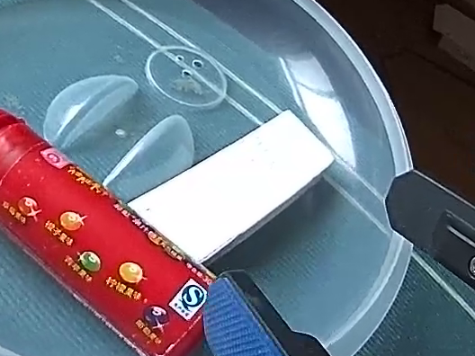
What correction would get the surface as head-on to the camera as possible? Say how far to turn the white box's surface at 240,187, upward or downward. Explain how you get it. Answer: Normal (right, down, forward): [0.39, -0.56, -0.73]
Result: Turn it 36° downward.
